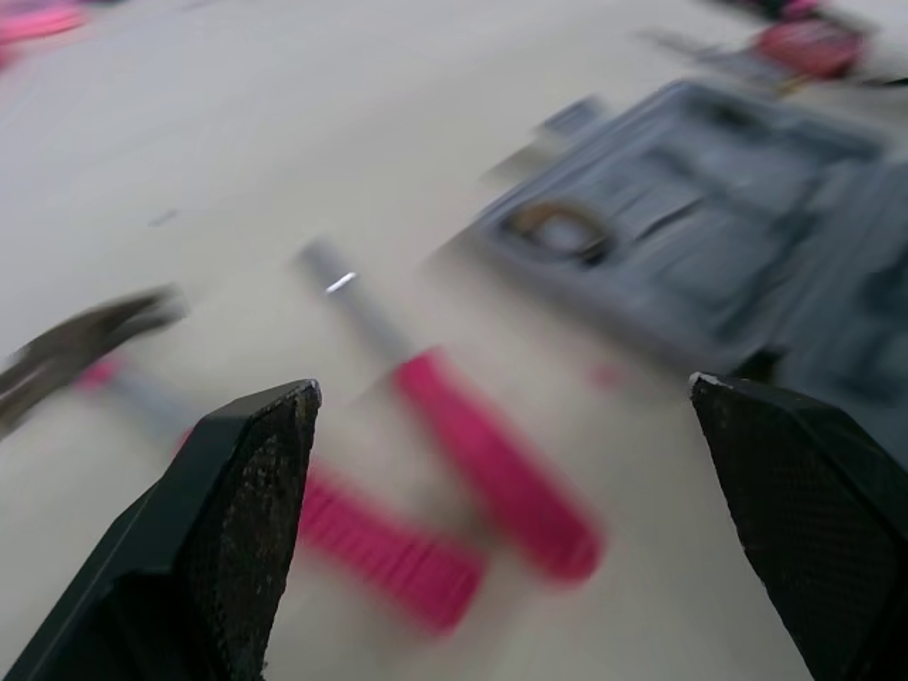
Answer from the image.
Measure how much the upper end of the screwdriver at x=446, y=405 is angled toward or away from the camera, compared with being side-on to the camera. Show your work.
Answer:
Ends: upper x=307, y=245; lower x=592, y=573
Axis, lower to upper (right, down, forward): x=-0.54, y=-0.53, z=0.65
Result: Away by 43 degrees.
